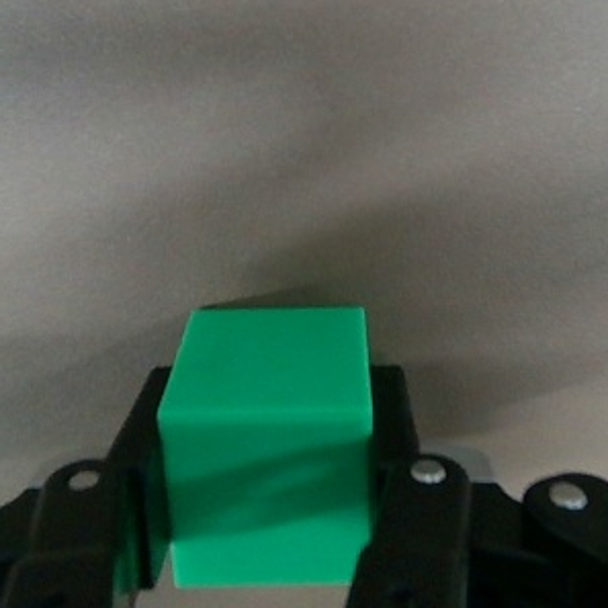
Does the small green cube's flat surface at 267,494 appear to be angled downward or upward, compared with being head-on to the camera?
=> down
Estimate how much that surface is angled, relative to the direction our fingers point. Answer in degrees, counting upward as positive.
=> -5
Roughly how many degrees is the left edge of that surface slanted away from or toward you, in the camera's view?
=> away by 7 degrees
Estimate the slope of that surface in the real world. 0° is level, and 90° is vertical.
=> 4 degrees
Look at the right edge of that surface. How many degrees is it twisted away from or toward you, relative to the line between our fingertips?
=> toward by 2 degrees
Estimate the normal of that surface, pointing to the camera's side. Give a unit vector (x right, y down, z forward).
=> (-0.06, 0.42, -0.91)
